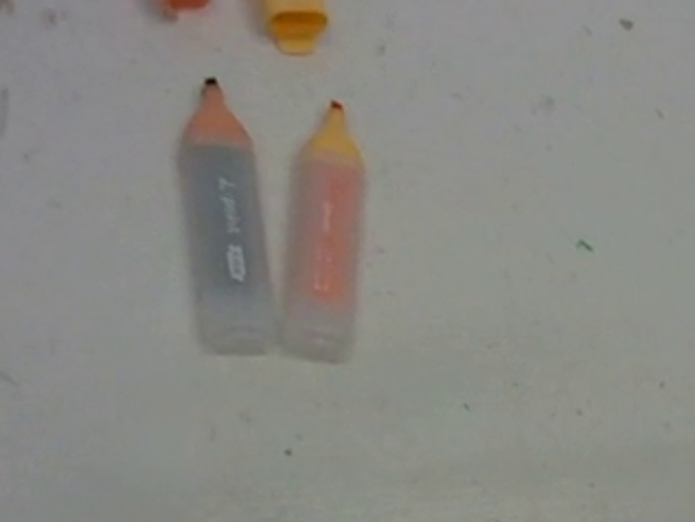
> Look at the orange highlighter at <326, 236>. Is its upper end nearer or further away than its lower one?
further away
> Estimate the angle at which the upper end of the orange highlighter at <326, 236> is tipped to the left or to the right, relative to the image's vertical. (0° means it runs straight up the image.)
4 degrees right
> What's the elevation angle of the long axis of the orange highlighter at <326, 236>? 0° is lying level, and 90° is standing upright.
2 degrees
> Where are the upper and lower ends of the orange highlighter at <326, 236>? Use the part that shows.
<336, 102> and <317, 360>
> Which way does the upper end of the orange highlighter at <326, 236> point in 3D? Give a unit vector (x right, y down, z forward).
x=0.09, y=-0.89, z=0.45
